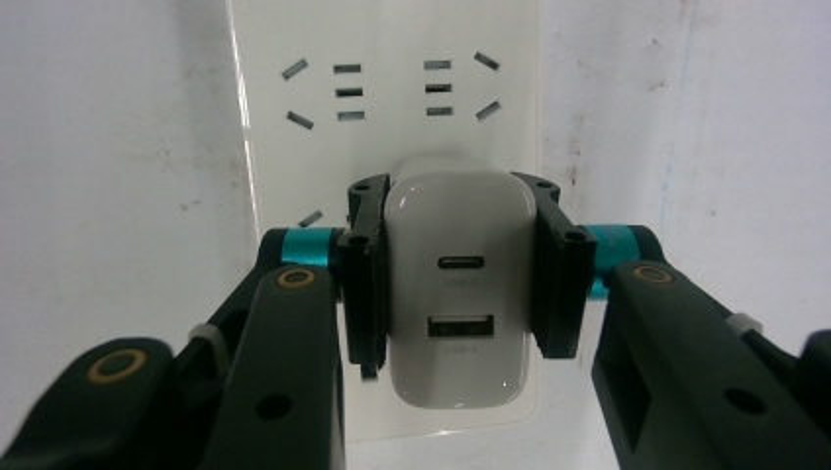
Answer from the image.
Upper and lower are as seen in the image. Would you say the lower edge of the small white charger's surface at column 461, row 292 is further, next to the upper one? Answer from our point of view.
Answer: Yes.
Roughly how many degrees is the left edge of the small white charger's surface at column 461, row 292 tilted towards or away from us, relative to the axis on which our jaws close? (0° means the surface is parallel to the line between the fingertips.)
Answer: 0 deg.
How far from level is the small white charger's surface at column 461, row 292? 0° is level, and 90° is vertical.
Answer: 6 deg.
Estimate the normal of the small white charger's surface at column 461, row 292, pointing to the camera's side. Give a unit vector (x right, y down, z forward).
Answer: x=0.00, y=0.23, z=-0.97
